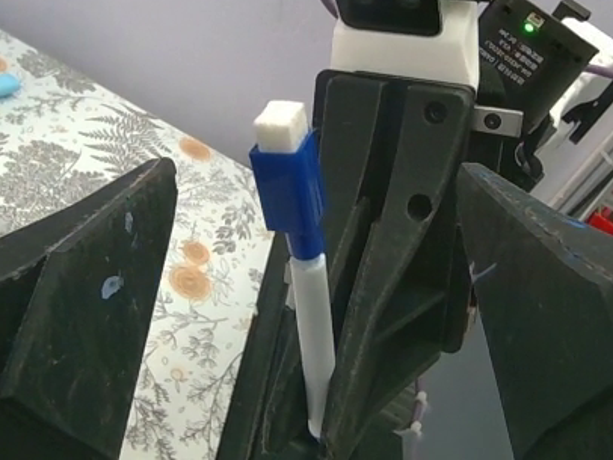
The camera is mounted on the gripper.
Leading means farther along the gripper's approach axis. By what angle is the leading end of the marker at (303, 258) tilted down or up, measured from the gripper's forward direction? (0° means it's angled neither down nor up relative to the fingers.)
Up by 67°.
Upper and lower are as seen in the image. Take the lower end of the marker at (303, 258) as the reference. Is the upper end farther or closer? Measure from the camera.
Closer.
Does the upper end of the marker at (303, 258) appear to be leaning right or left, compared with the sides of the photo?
Left.
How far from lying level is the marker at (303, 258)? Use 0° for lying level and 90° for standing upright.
53°.
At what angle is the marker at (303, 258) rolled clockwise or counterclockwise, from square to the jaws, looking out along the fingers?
Counterclockwise by 7°.
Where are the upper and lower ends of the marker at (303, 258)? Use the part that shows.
(278, 100) and (332, 435)
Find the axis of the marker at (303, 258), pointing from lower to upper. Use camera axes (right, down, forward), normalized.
(-0.12, -0.77, -0.63)
